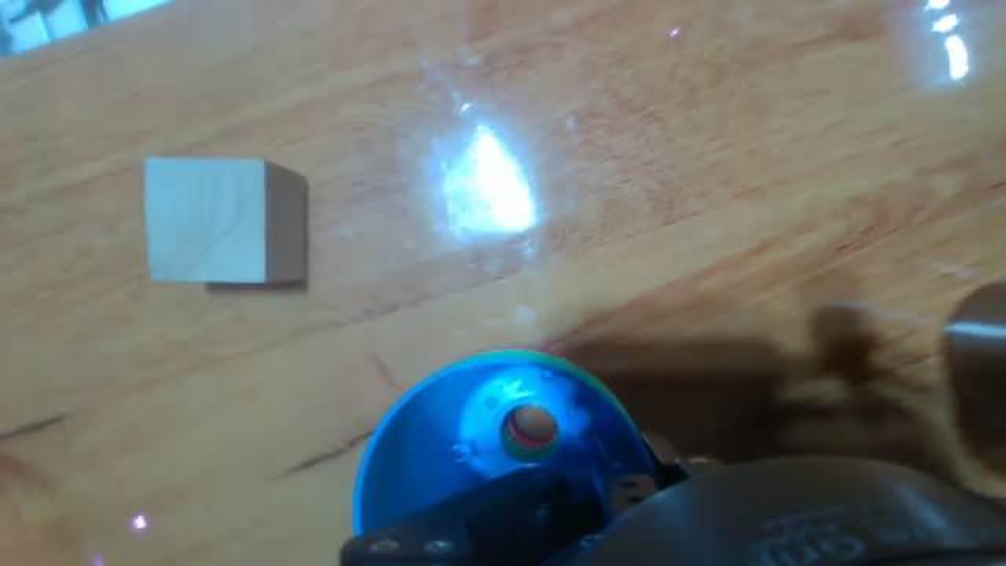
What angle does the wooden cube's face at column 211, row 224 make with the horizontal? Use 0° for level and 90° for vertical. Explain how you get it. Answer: Normal (right, down, forward): x=-0.03, y=0.06, z=-1.00
Up: x=-0.03, y=0.06, z=-1.00
Result: 1°.
